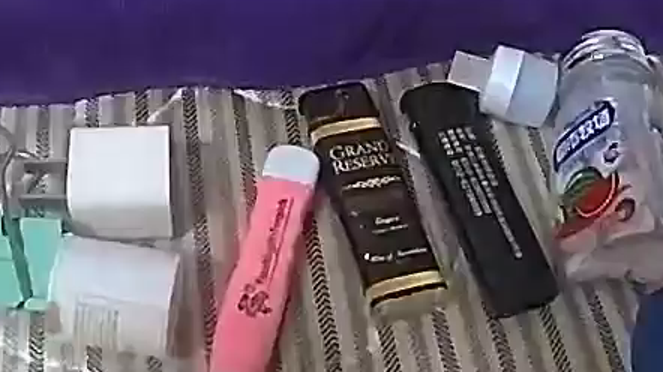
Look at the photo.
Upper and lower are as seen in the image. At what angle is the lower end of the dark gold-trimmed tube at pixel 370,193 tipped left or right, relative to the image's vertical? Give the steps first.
Ends: lower 413,303; upper 327,83
Result: 21° right
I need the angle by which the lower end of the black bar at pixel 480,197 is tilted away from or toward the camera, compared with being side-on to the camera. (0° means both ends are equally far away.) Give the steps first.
Ends: lower 530,315; upper 429,79
Axis, upper to lower (right, down, forward): x=0.28, y=0.83, z=-0.48
Result: 25° toward
